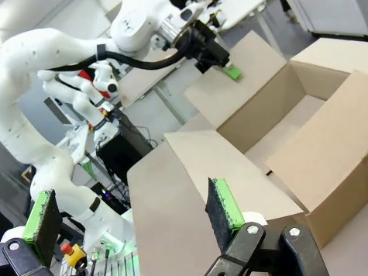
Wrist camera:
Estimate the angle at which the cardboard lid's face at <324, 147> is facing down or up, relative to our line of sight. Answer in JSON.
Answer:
{"direction": "up", "degrees": 40}
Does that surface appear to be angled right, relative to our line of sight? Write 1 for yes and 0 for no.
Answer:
0
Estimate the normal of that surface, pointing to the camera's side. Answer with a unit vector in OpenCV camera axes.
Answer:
x=-0.57, y=-0.64, z=-0.52
